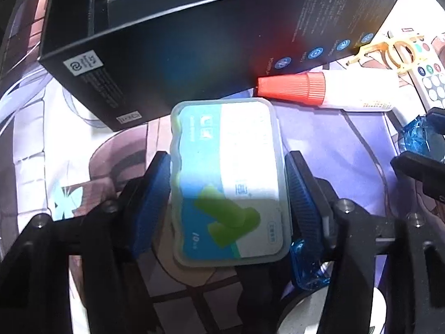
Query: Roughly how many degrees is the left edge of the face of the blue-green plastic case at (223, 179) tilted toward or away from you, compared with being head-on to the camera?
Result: Toward by 1 deg
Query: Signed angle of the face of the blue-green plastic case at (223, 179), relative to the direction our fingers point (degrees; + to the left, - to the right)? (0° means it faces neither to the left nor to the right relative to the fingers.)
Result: -1
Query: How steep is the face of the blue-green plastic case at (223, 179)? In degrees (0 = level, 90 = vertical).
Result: 2 deg
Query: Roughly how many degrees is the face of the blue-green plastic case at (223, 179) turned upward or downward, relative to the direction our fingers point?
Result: Up by 43 deg
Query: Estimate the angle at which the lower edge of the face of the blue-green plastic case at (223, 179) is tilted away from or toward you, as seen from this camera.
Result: Toward by 7 deg
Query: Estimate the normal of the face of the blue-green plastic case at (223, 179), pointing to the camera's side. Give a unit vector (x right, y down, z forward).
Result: x=0.01, y=-0.18, z=-0.98
